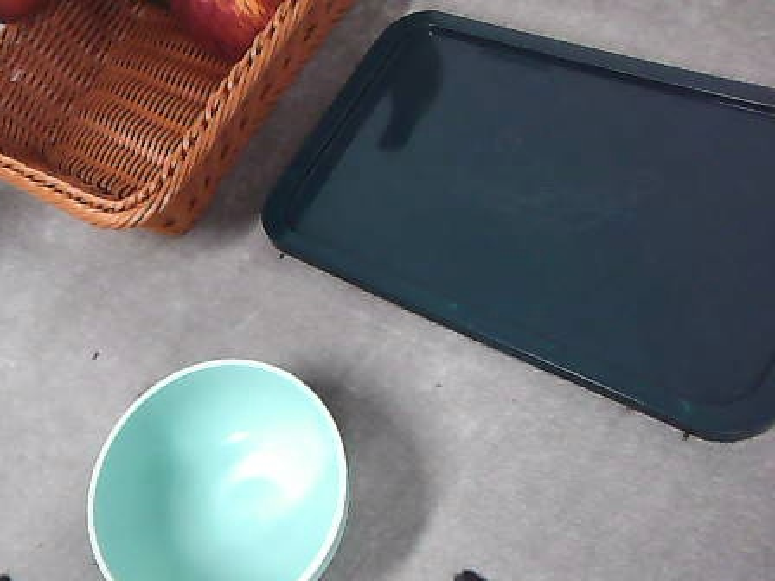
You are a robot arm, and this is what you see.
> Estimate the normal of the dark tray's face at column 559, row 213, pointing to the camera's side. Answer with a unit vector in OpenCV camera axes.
(-0.20, -0.49, -0.85)
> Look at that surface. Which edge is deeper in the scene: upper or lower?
upper
